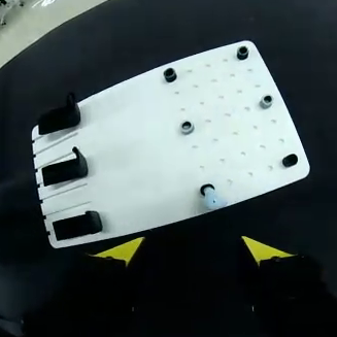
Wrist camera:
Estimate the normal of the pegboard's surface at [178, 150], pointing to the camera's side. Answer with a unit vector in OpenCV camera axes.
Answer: (-0.23, -0.12, -0.97)
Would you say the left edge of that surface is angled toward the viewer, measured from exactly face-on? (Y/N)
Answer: N
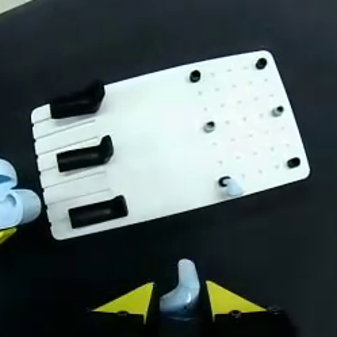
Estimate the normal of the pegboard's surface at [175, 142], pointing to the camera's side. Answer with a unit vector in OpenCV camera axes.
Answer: (-0.05, -0.13, -0.99)
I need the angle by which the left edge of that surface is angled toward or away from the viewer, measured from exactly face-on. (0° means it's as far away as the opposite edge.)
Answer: Away by 1 degree
